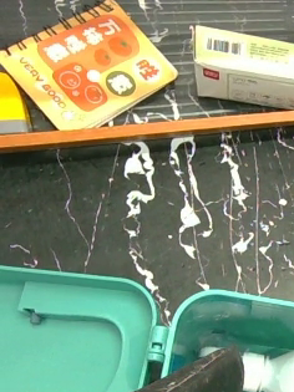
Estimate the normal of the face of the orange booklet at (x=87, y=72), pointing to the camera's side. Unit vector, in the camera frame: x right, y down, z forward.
x=-0.04, y=-0.35, z=-0.94
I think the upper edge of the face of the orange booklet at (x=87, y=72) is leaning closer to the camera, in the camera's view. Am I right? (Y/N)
N
